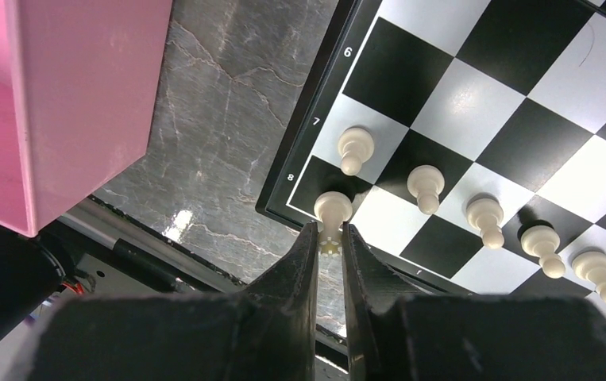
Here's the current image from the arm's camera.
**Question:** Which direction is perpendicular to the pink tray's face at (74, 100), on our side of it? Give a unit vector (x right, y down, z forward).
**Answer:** (0.90, 0.44, 0.03)

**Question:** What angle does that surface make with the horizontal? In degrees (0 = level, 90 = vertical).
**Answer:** 90°.

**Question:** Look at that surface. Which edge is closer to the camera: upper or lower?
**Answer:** The upper edge.

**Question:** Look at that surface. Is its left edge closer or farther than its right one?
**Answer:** Closer.

